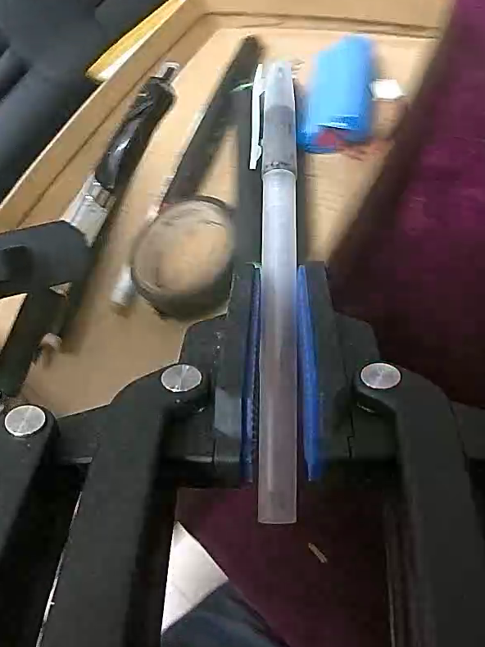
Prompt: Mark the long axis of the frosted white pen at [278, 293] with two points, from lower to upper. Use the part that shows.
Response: [277, 522] and [278, 61]

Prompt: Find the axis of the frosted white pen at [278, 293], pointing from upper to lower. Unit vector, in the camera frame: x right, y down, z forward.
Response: x=-0.03, y=0.95, z=-0.31

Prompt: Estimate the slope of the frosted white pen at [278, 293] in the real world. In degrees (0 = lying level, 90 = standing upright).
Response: 5°.

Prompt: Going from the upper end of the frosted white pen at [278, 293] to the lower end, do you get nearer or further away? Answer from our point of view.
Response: Nearer.

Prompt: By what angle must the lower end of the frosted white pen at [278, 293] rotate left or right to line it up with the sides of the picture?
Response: 0°.

